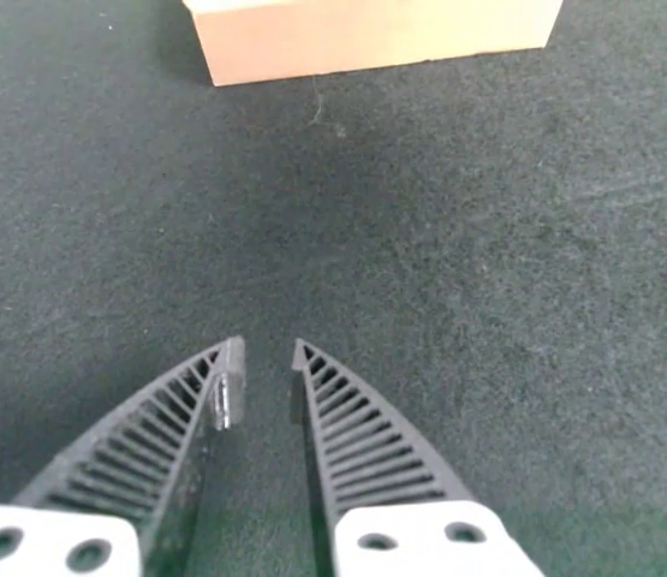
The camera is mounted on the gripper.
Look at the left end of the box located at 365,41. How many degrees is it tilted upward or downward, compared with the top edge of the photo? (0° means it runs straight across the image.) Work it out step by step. Ends: left 189,54; right 559,28
Result: 4° downward
